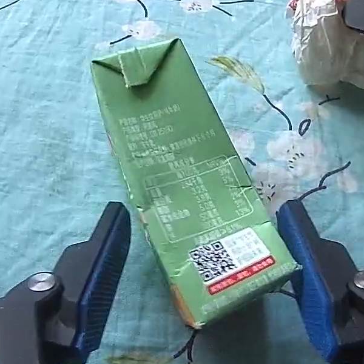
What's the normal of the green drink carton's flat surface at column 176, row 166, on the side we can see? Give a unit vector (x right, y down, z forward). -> x=0.01, y=-0.24, z=-0.97
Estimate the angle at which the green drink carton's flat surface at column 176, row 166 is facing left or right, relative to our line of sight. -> 0 deg
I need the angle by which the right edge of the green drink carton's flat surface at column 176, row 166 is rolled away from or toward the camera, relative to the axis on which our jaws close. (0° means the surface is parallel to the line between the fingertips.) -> away from the camera by 3 deg
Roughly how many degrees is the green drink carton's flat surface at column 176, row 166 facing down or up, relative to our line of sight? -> up by 16 deg
